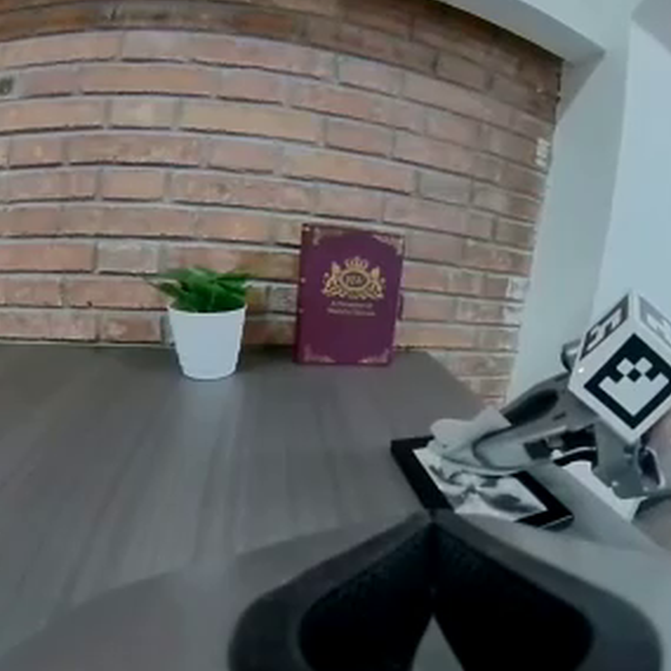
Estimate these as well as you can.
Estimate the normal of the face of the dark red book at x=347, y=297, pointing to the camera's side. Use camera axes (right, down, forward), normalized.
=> (0.11, 0.26, -0.96)
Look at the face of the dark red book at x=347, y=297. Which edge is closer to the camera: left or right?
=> the left edge
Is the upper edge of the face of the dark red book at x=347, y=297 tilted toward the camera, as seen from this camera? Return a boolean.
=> true
